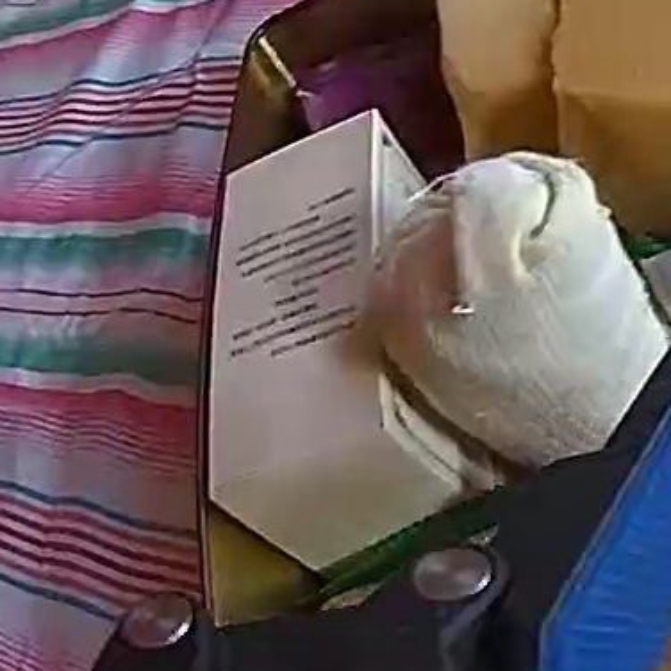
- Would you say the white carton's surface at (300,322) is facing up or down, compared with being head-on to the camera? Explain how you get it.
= Normal (right, down, forward): [-0.54, -0.52, -0.66]
Result: Up.
